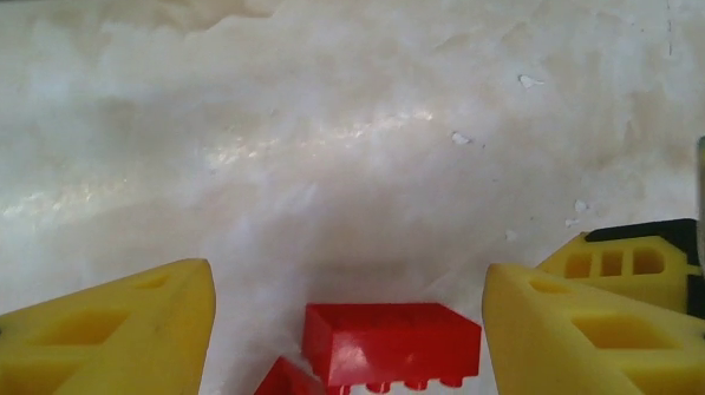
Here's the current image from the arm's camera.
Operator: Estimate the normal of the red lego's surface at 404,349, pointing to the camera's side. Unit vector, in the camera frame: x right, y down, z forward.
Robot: x=0.36, y=0.11, z=-0.93
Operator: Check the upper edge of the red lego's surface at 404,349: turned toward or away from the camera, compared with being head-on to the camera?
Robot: Toward
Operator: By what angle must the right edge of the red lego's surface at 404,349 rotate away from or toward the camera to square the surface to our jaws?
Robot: Turn it toward the camera by 20 deg
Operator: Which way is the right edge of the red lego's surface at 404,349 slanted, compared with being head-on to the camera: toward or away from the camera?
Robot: Away
